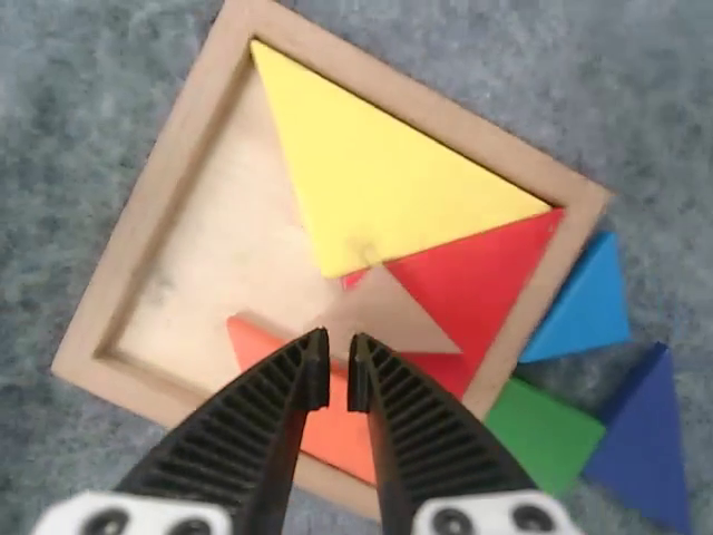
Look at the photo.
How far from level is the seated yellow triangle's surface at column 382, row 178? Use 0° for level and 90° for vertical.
2 deg

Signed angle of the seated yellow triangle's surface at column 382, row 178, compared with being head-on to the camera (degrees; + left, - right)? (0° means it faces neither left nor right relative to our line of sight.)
-4

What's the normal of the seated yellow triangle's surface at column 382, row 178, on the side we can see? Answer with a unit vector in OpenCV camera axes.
x=0.01, y=0.11, z=-0.99

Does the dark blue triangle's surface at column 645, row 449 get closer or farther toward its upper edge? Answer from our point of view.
closer

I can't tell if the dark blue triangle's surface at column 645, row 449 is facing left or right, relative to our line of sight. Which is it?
right

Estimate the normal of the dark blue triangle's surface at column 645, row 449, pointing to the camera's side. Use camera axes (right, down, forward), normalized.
x=0.08, y=0.10, z=-0.99

